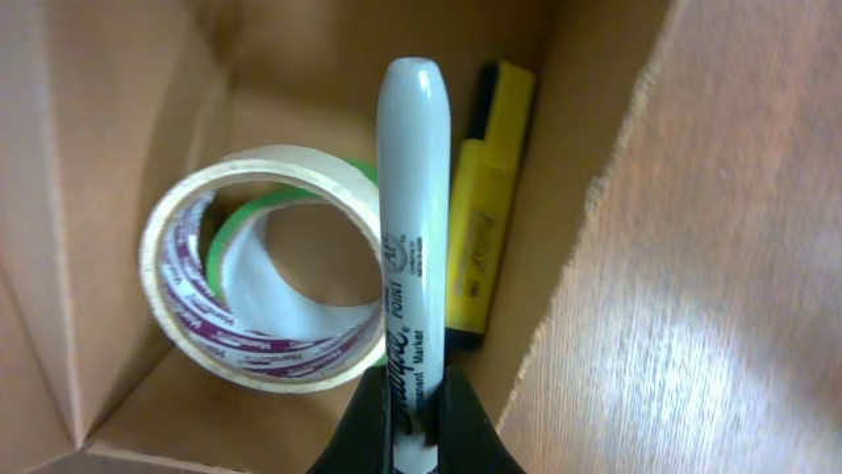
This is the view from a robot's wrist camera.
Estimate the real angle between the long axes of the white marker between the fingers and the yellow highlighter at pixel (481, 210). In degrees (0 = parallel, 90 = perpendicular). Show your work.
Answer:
Ends: upper (416, 58); lower (414, 473)
Axis, lower to upper (right, down, forward): [0.01, -0.95, -0.31]
Other ends: upper (507, 62); lower (455, 350)
Other axis, lower to upper: [0.18, -0.98, -0.02]
Result: 19°
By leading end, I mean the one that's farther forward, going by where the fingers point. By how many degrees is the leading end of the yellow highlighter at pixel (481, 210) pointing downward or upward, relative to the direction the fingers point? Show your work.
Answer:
Ends: upper (507, 62); lower (455, 350)
Axis, lower to upper (right, down, forward): [0.18, -0.98, -0.02]
Fingers: [0.01, -0.44, 0.90]
Result: up by 65°
